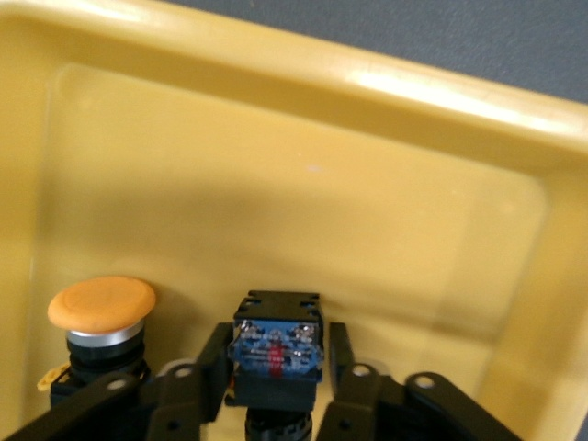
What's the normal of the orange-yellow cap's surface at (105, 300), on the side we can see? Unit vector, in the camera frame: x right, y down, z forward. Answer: [0.14, -0.93, -0.34]
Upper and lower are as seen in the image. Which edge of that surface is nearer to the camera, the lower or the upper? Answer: The lower edge
